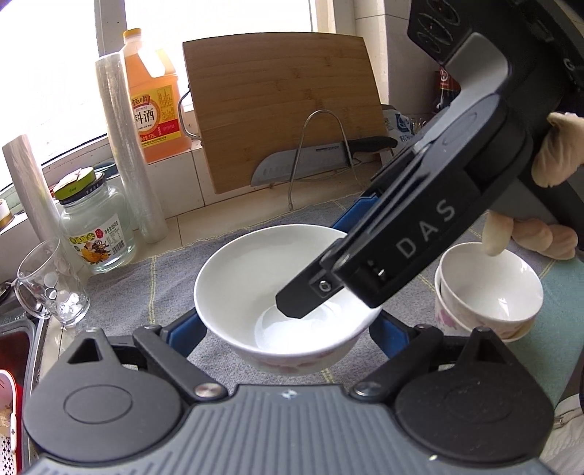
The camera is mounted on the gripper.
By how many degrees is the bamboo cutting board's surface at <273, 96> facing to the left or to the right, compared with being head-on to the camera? 23° to the right
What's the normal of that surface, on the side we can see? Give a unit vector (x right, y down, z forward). [0.43, 0.19, -0.88]
